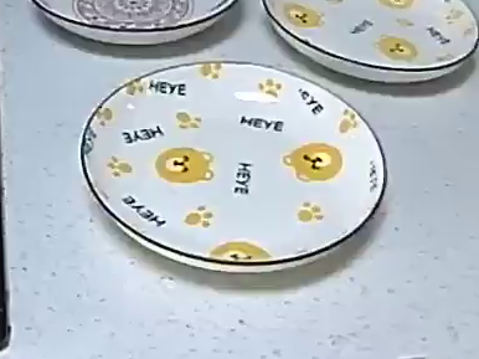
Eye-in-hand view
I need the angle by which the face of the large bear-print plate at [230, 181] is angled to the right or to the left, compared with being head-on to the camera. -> Right by 8°
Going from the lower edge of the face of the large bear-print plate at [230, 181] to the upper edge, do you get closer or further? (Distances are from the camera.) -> Further
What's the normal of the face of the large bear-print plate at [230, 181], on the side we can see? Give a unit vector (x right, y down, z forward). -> x=0.10, y=-0.73, z=-0.67
